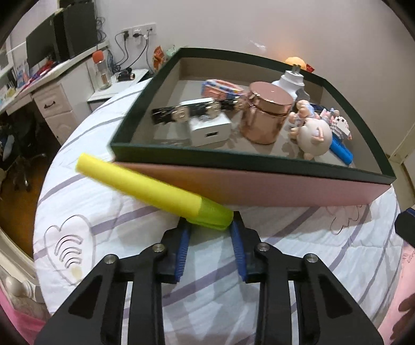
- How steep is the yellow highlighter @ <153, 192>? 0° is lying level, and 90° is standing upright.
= 22 deg
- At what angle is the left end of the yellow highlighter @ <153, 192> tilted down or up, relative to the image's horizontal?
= 22 deg up
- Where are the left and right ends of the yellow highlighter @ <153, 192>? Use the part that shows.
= <78, 158> and <231, 221>
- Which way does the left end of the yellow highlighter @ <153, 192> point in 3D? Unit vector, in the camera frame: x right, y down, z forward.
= x=-0.88, y=-0.39, z=-0.28
